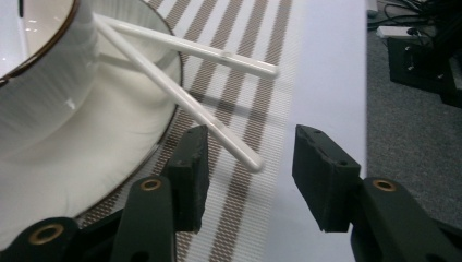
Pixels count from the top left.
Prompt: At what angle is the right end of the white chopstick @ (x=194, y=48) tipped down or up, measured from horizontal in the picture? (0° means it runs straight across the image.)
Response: 17° down

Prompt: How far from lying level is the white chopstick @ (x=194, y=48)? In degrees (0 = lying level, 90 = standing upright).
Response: 3°

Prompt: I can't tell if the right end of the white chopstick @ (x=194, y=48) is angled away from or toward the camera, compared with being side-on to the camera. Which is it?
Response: toward

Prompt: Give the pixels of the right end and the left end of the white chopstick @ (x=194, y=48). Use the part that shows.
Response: (x=278, y=75) and (x=95, y=18)

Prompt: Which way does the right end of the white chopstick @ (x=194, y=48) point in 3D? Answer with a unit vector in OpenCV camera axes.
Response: x=0.93, y=0.34, z=-0.14

